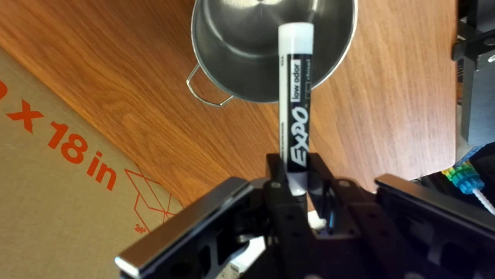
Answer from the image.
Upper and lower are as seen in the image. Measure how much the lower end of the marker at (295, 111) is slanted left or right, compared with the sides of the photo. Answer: 0 degrees
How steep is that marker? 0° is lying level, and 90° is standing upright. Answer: 29 degrees
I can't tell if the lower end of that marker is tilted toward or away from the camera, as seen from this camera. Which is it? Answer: away
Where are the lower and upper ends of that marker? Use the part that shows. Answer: (294, 195) and (295, 22)
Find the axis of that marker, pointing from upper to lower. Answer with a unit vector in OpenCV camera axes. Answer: (0.03, 0.97, 0.23)
